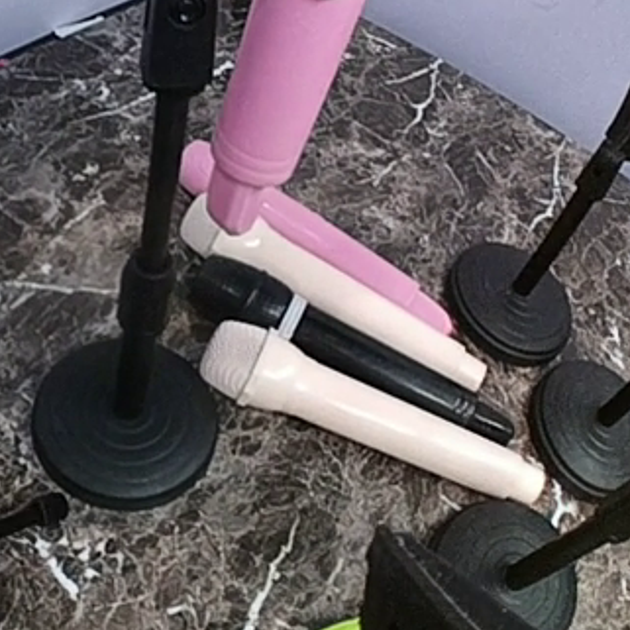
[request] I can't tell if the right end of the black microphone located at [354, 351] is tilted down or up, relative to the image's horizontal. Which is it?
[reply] down
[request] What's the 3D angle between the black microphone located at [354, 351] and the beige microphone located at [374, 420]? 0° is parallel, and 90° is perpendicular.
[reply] 6°
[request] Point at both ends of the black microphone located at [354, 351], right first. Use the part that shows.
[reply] [513, 435] and [194, 268]
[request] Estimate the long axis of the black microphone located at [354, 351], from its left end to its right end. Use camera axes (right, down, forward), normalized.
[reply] (0.89, 0.46, 0.07)
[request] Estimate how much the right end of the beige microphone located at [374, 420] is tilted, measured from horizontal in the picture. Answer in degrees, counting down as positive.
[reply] 24
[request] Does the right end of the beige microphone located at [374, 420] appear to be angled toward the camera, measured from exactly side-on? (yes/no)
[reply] no
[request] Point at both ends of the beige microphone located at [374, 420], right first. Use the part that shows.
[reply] [541, 492] and [209, 345]
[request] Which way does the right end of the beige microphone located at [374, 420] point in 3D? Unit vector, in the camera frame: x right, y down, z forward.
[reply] (0.90, 0.41, 0.16)
